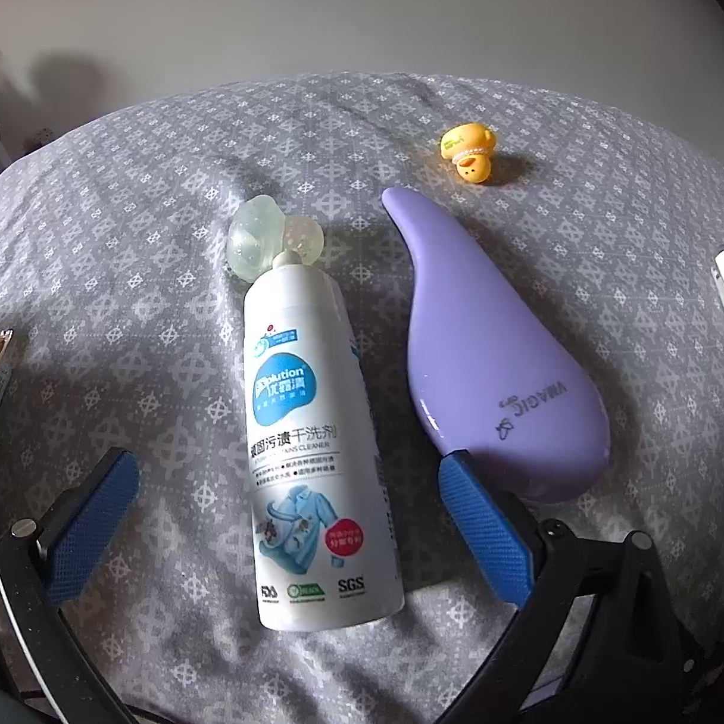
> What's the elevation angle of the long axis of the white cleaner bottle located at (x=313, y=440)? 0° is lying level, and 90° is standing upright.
1 deg
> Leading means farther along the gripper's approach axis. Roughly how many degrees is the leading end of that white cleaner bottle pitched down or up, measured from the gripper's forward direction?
41 deg up
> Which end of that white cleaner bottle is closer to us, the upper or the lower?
the lower end
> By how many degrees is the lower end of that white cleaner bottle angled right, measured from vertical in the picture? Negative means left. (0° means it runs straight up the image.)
8
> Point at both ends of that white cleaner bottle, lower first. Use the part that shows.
(x=337, y=627) and (x=285, y=251)
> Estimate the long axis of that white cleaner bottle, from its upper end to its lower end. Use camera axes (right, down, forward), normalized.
(0.21, 0.85, -0.48)
